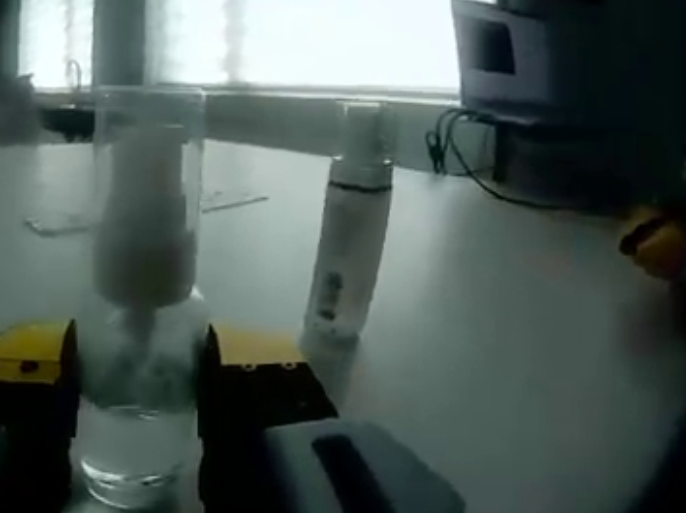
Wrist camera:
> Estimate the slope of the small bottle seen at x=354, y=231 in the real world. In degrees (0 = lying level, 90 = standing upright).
89°
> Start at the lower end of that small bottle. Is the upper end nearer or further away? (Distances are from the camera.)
nearer
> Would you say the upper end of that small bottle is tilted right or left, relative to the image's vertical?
right
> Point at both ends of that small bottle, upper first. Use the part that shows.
x=367, y=102 and x=326, y=357
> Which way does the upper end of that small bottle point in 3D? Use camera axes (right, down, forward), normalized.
[0.15, -0.93, -0.33]
